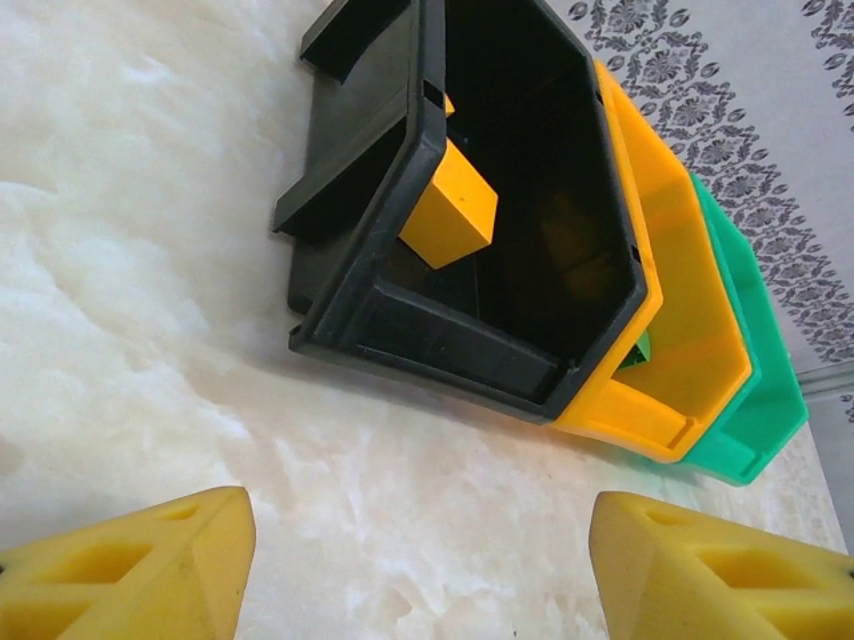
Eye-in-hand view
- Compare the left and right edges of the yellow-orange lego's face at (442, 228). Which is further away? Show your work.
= Normal (right, down, forward): (-0.14, 0.81, -0.57)
Result: the left edge
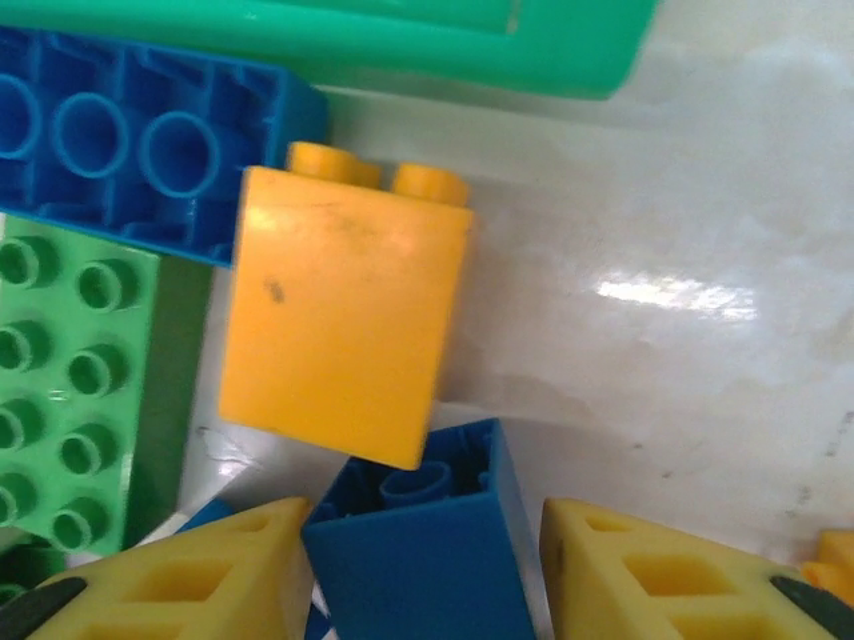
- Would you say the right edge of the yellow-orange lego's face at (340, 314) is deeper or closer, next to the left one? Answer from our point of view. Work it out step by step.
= Normal (right, down, forward): (-0.13, 0.16, -0.98)
Result: closer
